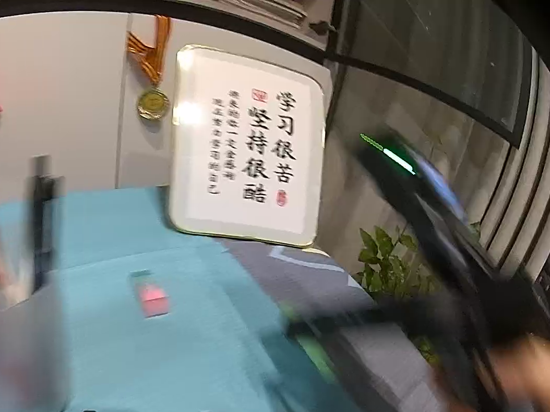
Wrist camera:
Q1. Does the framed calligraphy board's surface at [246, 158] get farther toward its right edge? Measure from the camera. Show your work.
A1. Normal (right, down, forward): (0.44, 0.00, -0.90)
Result: yep

